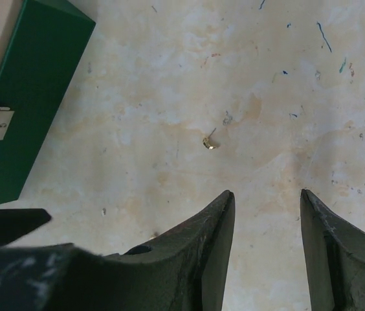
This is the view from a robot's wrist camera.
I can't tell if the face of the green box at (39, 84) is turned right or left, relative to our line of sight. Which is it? Right
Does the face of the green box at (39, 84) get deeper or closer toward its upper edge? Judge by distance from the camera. Closer
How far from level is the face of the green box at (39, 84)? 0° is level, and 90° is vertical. 89°
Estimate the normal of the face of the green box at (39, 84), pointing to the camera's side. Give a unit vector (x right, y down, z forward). [0.71, 0.61, -0.36]
